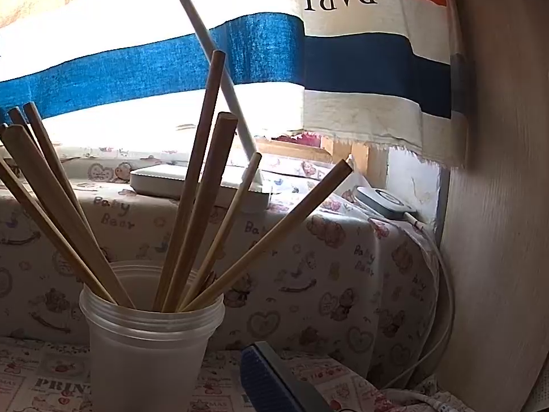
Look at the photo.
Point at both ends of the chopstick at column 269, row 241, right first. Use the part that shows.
column 347, row 164 and column 184, row 313
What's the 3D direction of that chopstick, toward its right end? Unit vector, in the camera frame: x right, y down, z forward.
x=0.70, y=-0.67, z=-0.26
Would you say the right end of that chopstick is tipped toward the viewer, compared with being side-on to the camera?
yes
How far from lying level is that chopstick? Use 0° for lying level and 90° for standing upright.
52°
